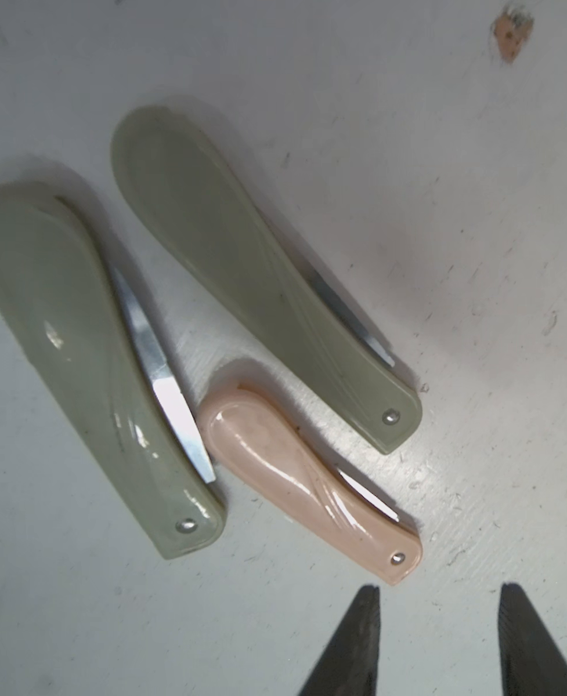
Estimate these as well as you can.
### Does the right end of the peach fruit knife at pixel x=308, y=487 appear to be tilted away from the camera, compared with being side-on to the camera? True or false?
True

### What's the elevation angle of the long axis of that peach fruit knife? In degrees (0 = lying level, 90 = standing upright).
0 degrees

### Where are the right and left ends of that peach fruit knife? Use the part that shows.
x=412, y=575 and x=204, y=399

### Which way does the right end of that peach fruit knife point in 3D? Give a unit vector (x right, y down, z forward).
x=0.67, y=0.69, z=0.27

